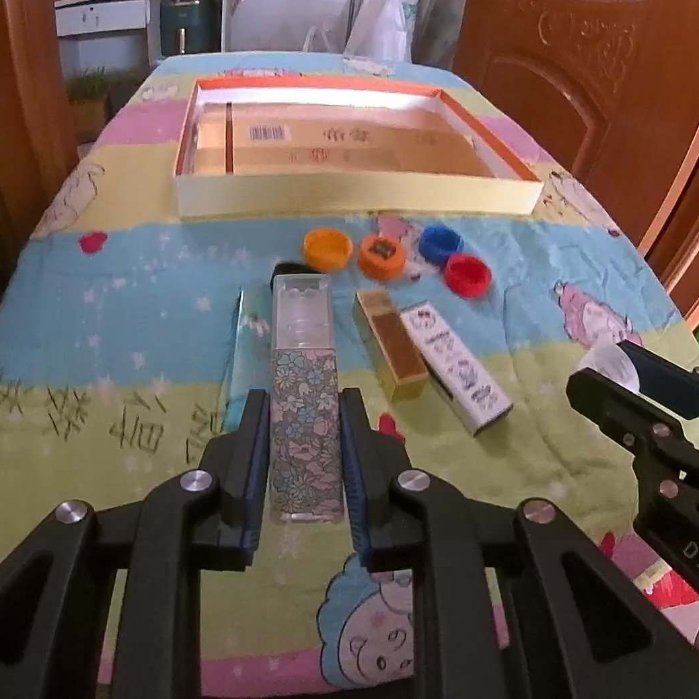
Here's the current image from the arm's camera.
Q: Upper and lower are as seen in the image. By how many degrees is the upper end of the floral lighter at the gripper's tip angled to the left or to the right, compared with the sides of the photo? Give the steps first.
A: Ends: upper (302, 273); lower (307, 521)
Result: to the left by 1°
